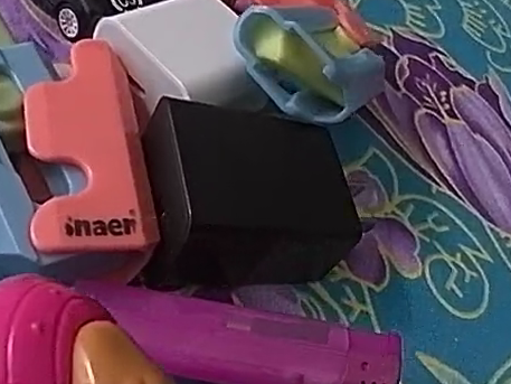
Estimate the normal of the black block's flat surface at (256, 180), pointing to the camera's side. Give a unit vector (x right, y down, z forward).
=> [0.46, -0.53, -0.71]
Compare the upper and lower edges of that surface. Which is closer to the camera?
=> The lower edge.
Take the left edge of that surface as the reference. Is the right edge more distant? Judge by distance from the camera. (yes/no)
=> Yes.
